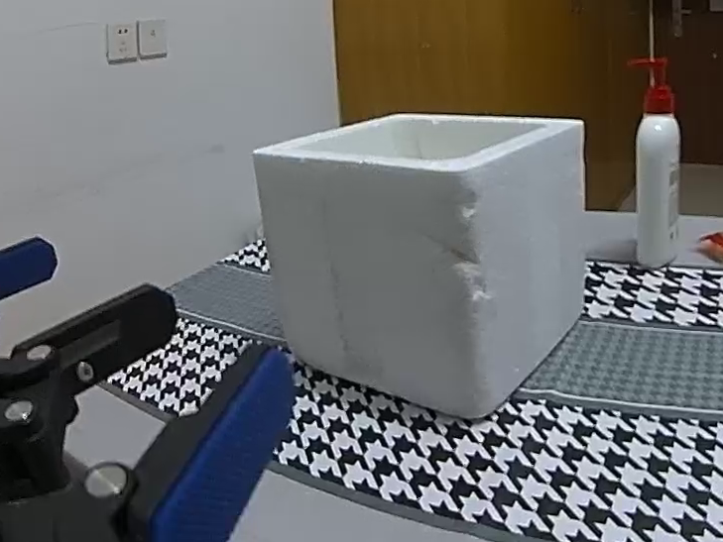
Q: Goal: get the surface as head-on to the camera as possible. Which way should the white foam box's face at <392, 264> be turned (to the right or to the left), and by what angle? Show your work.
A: Normal (right, down, forward): [-0.64, 0.35, -0.68]
Result: turn it 40 degrees to the right
